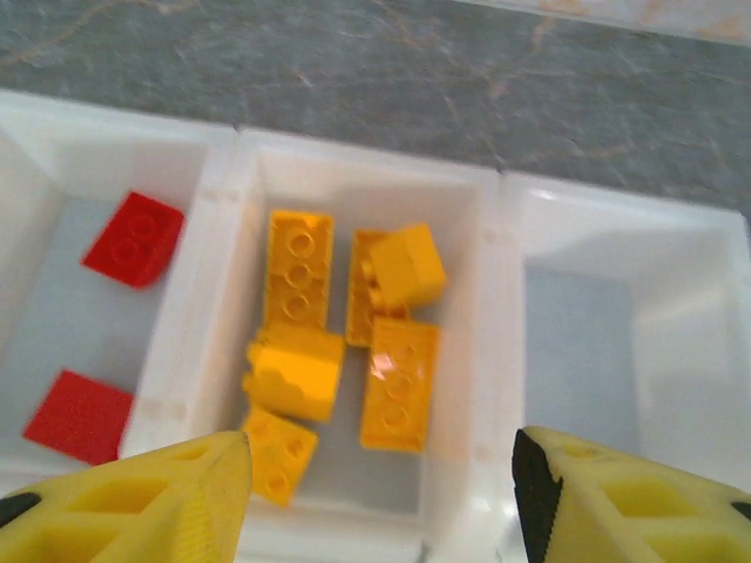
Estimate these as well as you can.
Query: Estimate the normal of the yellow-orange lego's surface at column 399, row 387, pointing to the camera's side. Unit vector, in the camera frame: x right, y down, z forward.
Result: x=0.05, y=0.05, z=-1.00
